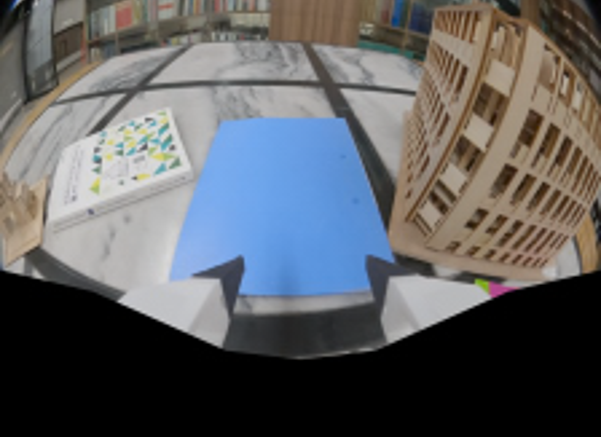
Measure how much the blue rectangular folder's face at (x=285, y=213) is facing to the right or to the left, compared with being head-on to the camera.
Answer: 2 degrees right
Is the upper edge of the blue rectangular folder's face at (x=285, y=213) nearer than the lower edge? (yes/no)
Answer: no
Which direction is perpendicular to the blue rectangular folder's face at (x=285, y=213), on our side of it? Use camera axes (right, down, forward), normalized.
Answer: [0.07, -0.58, -0.81]
